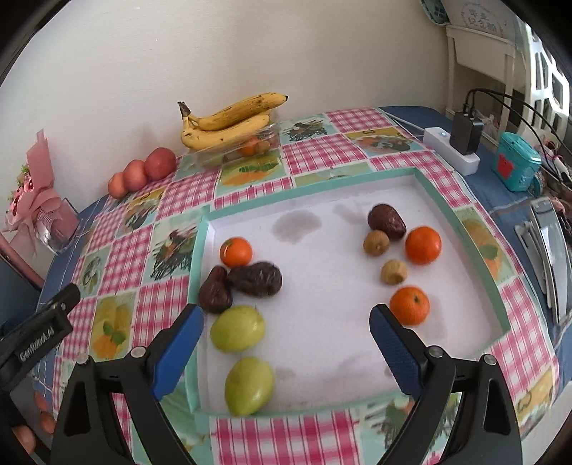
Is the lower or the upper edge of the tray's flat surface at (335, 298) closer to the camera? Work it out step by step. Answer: Normal (right, down, forward): (-0.21, -0.62, -0.76)
Result: lower
